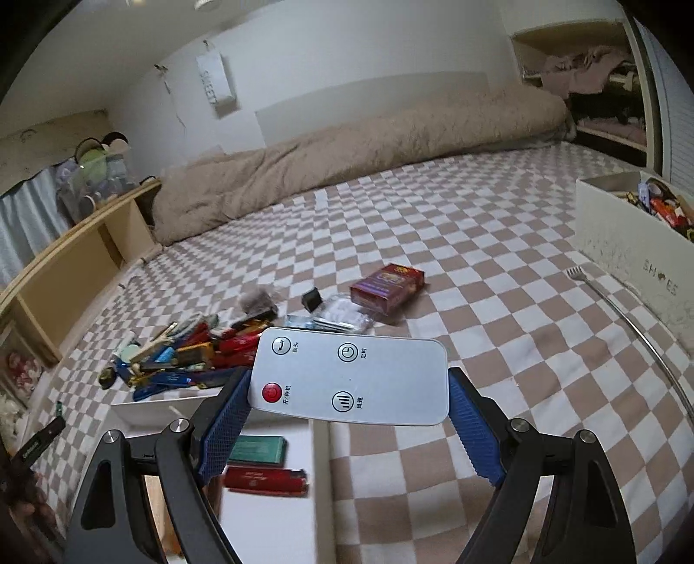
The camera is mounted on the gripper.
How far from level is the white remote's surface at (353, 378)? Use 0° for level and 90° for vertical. 29°
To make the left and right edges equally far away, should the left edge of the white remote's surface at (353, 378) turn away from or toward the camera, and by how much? turn it away from the camera by 1°
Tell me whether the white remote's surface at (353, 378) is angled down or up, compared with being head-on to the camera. up
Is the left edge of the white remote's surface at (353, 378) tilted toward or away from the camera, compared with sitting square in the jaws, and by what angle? 0°
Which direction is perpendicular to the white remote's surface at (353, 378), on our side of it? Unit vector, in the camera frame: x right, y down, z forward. (0.00, -0.51, -0.86)
